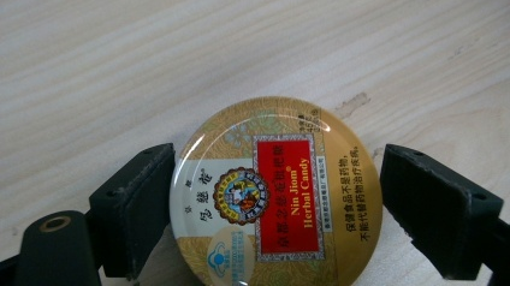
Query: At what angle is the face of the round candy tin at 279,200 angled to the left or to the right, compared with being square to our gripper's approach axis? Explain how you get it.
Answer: Normal (right, down, forward): [-0.01, -0.24, -0.97]
Fingers: [0.00, -0.31, 0.95]
Result: 1 degree left.
